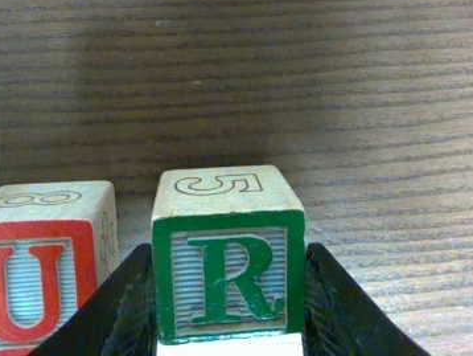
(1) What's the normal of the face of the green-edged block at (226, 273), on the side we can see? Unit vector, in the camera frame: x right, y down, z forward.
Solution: x=0.09, y=0.19, z=-0.98
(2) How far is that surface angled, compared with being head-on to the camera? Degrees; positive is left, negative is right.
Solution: -4
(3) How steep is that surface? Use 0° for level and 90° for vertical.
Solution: 4°.
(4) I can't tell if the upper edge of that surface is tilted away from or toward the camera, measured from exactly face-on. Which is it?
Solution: Toward the camera.
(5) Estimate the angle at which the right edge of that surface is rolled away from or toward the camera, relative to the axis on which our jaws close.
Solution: Away from the camera by 3°.
